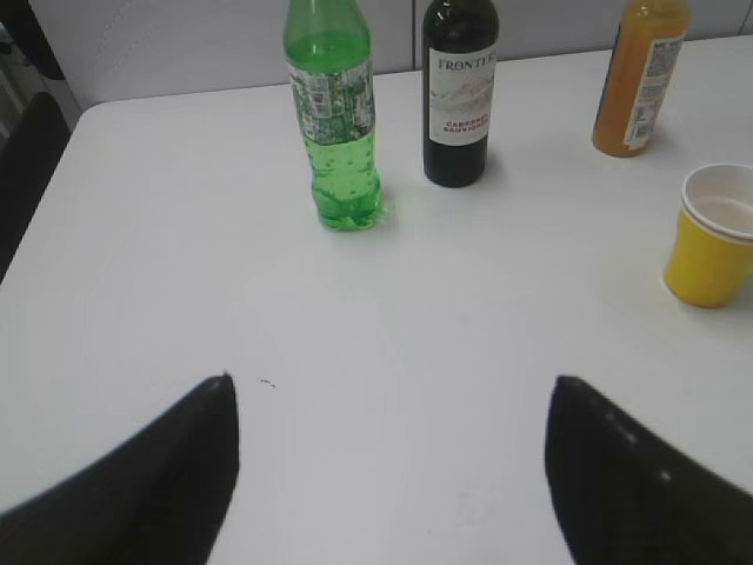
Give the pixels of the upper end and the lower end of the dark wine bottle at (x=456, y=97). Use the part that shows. (x=459, y=0) and (x=453, y=186)
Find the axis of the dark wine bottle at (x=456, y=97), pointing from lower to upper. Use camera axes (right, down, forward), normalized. x=-0.08, y=-0.60, z=-0.79
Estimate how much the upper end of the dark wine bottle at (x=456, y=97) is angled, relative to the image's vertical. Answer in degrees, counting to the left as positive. -2
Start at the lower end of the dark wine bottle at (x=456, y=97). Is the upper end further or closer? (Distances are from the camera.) Closer
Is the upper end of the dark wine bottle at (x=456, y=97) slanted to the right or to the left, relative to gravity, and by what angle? Left by 2 degrees
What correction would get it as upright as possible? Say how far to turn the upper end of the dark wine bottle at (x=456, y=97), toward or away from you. Turn it away from me by 5 degrees
